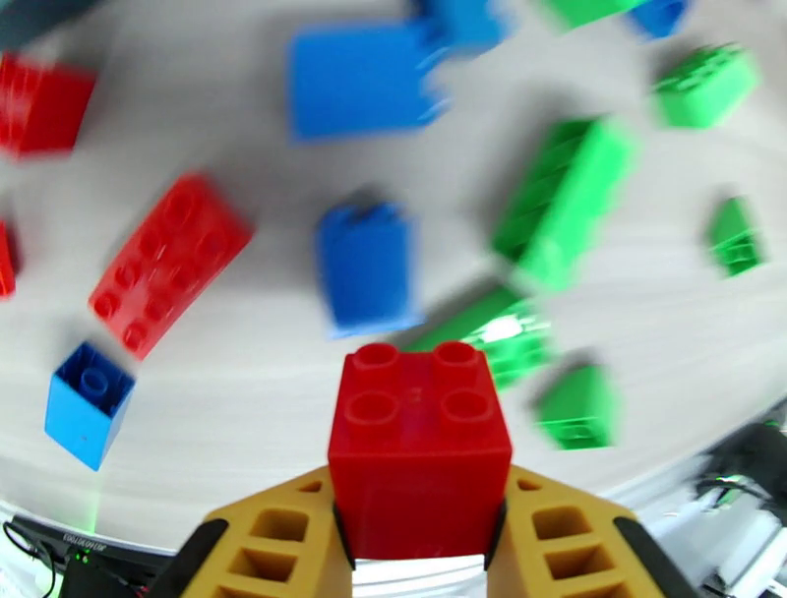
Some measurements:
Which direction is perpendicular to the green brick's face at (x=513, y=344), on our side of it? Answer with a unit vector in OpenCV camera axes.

[0.21, 0.27, -0.94]

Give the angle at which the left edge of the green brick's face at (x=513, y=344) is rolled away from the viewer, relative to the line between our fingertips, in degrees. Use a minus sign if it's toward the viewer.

-13

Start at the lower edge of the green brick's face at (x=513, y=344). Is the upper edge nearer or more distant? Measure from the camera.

nearer

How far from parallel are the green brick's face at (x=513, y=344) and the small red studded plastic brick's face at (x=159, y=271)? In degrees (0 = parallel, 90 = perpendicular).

4°

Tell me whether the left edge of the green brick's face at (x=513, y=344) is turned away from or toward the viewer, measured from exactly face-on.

toward

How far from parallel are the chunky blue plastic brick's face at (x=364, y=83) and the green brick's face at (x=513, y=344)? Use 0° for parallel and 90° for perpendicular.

2°

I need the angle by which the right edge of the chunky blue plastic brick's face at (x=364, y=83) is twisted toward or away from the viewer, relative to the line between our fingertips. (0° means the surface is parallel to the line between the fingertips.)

away by 12°

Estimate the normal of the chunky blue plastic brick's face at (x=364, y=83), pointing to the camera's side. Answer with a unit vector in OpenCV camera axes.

[0.18, 0.30, -0.94]

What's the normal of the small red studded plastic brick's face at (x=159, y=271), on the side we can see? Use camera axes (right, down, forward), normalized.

[0.26, 0.30, -0.92]

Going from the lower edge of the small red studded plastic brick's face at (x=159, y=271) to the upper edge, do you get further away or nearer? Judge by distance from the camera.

nearer

